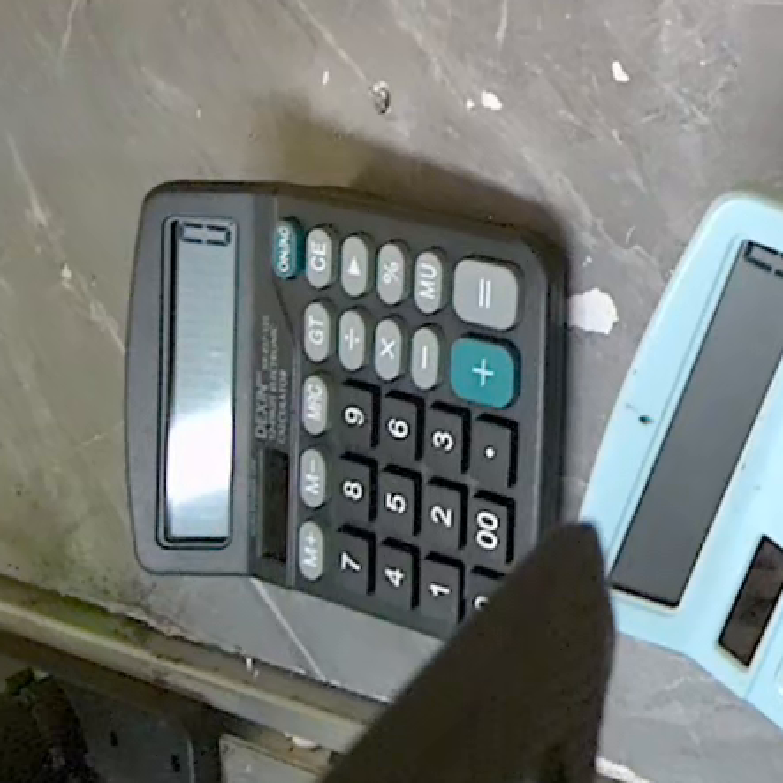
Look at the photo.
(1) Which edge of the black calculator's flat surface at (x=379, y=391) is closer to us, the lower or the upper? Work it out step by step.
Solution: Normal (right, down, forward): (-0.68, 0.30, -0.66)
Result: upper
